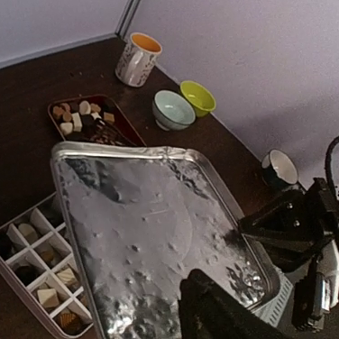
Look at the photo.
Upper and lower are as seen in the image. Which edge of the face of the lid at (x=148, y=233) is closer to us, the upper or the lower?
lower
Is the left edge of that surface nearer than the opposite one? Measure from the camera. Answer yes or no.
yes
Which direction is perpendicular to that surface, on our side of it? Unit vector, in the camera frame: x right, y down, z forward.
x=0.54, y=-0.61, z=-0.58
